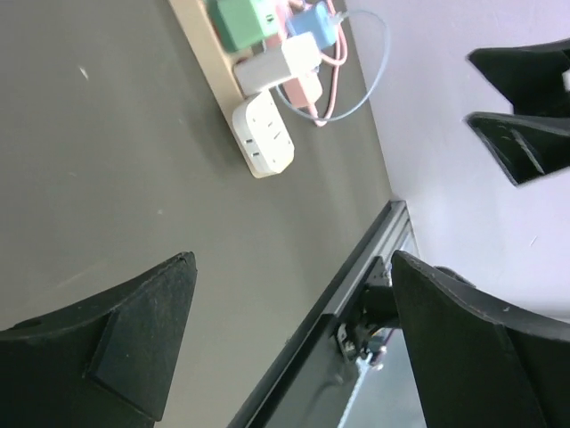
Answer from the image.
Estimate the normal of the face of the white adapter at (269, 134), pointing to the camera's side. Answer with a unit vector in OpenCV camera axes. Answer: [0.83, -0.10, -0.55]
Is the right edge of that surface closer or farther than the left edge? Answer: farther
